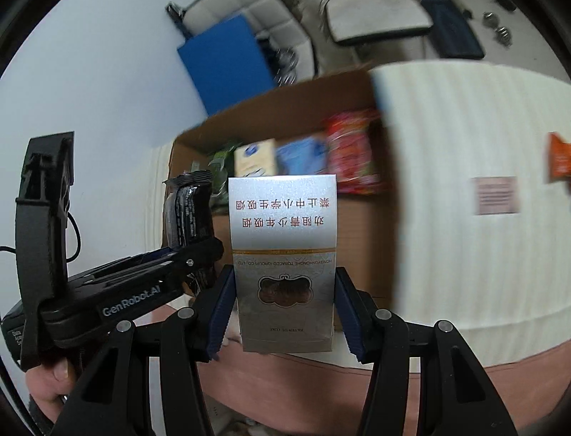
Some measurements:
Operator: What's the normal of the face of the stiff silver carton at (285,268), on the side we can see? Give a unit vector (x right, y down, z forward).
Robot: (-0.06, 0.09, -0.99)
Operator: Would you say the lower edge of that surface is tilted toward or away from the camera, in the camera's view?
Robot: away
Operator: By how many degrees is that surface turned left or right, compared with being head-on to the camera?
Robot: left by 3°
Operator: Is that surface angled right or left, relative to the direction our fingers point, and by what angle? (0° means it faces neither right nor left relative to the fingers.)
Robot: left by 4°
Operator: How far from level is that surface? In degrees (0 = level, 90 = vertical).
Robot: 27°
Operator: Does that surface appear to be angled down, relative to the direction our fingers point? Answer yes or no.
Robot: no
